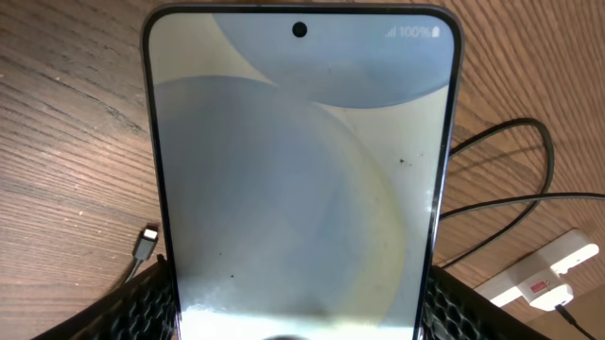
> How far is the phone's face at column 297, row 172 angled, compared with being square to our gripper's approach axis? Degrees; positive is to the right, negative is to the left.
-1
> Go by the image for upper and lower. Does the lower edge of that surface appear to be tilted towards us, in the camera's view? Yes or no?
No.
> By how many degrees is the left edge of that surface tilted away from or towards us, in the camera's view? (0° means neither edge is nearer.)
2° away.
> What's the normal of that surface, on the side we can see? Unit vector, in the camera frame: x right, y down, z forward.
(-0.02, 0.32, -0.95)
